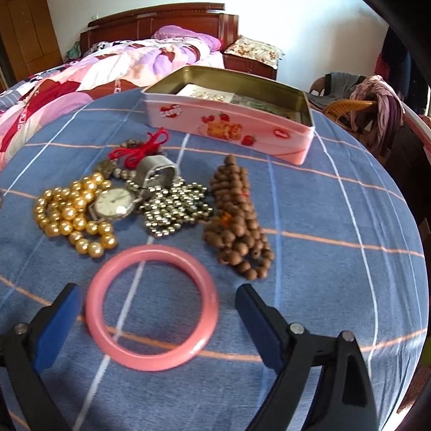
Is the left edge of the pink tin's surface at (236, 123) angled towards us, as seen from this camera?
No
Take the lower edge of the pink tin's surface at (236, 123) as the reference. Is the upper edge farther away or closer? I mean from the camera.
Closer
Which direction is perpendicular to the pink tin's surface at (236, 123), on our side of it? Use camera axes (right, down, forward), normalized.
[-0.31, 0.72, -0.62]
